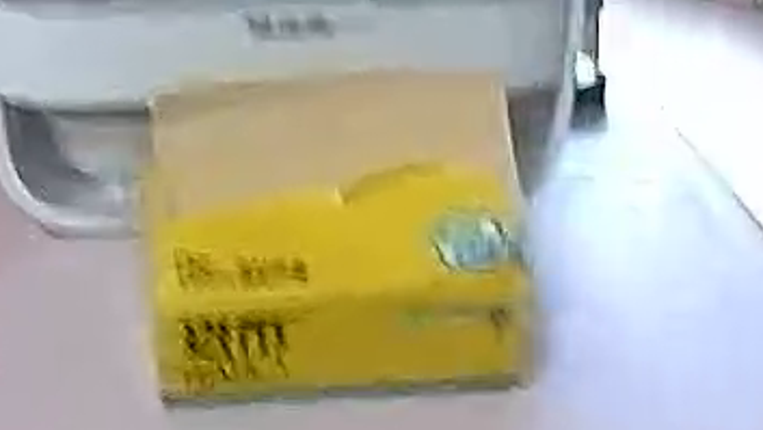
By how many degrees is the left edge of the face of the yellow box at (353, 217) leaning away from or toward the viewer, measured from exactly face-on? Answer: 2° toward the viewer
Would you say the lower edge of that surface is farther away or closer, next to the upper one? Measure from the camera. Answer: Closer
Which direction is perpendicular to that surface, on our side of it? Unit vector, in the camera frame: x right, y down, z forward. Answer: x=0.05, y=-0.50, z=-0.86
